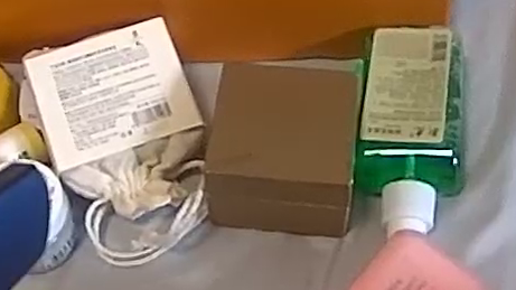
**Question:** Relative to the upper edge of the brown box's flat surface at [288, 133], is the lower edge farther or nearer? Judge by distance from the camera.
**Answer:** nearer

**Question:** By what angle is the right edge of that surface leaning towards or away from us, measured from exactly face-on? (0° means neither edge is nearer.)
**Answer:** 1° towards us

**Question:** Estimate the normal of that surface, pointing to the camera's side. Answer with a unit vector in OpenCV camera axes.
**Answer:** (-0.05, -0.54, -0.84)

